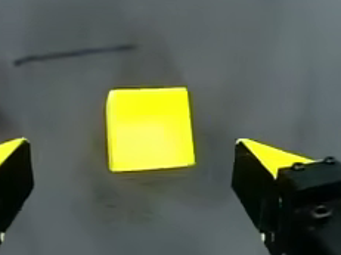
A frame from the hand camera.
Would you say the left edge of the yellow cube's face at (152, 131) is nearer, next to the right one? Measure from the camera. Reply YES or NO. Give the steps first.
Normal (right, down, forward): x=0.20, y=-0.18, z=-0.96
Result: YES
